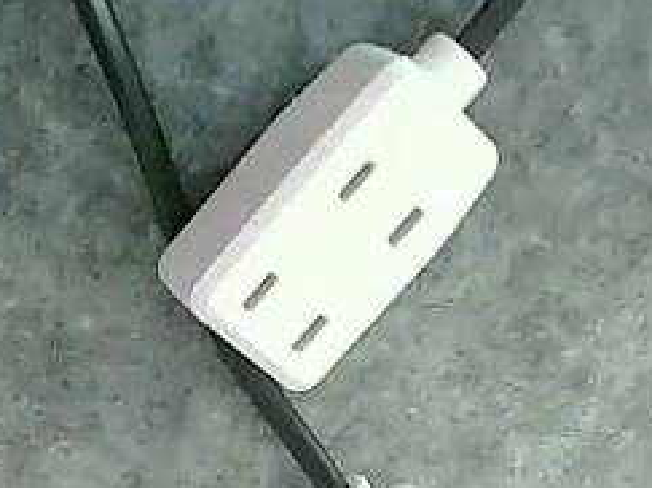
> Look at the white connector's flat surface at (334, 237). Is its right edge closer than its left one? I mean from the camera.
no
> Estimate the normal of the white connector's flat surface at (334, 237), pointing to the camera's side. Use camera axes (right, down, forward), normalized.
x=0.42, y=0.26, z=-0.87
